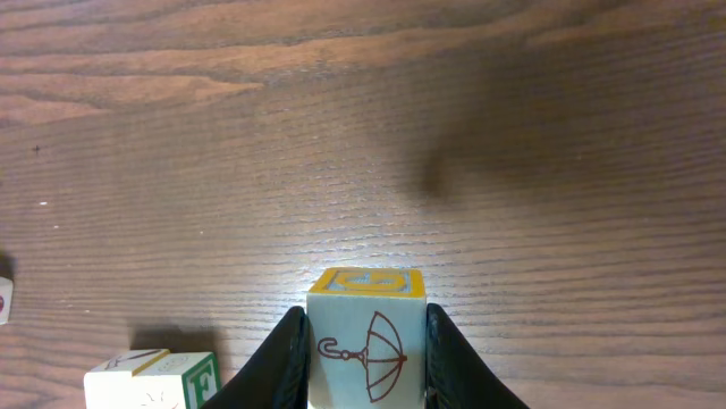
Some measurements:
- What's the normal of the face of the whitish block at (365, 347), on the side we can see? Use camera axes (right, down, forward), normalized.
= (-0.06, 0.00, -1.00)
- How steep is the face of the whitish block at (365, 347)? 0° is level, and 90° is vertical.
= 8°
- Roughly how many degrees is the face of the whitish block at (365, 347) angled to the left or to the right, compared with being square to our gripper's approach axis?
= 4° left
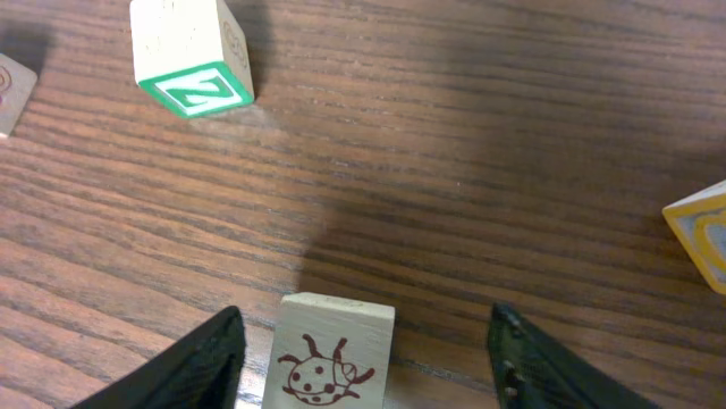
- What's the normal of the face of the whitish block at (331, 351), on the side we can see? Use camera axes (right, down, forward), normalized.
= (-0.09, -0.25, -0.96)
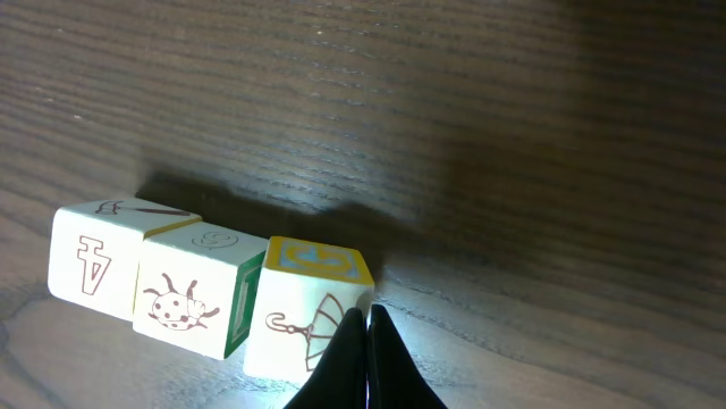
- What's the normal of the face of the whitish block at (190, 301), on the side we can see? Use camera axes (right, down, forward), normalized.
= (-0.16, 0.12, -0.98)
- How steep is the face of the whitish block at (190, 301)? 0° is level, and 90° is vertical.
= 1°
